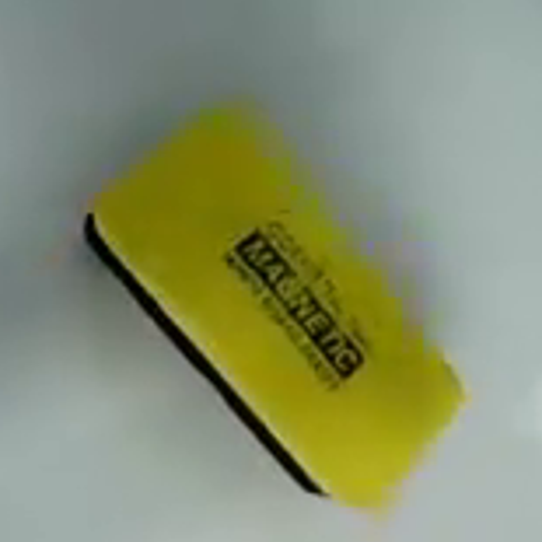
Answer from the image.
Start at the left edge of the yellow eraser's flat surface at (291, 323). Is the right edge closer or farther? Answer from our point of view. Farther
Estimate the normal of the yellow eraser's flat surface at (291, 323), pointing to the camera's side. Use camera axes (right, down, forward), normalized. (0.34, -0.15, -0.93)
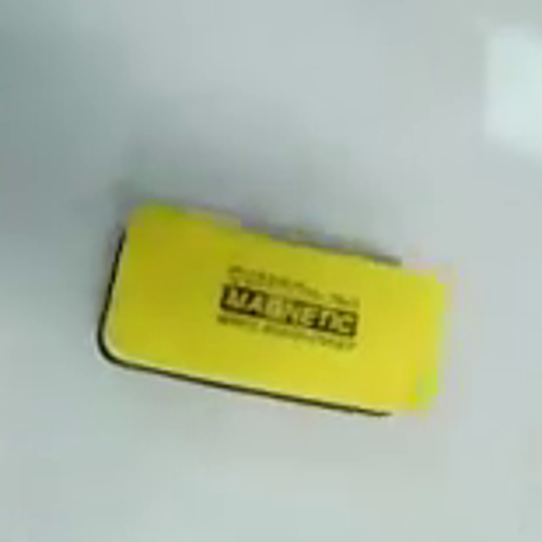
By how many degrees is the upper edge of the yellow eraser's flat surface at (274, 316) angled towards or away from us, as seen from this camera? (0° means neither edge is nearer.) 6 degrees away
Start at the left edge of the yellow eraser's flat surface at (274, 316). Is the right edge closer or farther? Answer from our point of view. Farther
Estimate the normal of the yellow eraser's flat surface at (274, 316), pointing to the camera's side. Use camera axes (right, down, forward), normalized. (0.29, -0.16, -0.94)
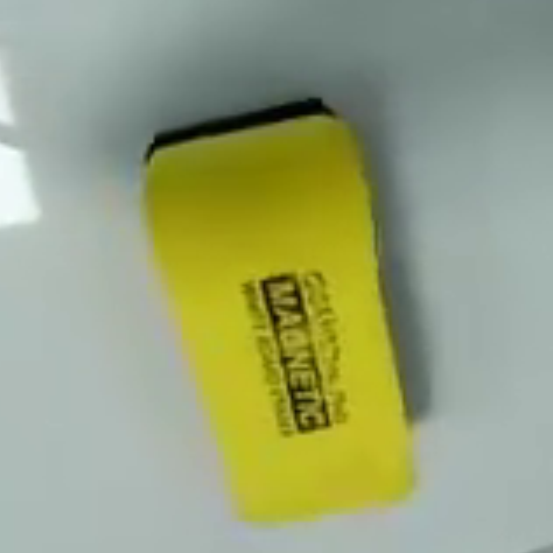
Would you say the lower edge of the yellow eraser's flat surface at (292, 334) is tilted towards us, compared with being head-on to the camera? No
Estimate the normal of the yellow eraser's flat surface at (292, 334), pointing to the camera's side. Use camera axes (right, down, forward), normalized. (0.06, 0.42, -0.91)
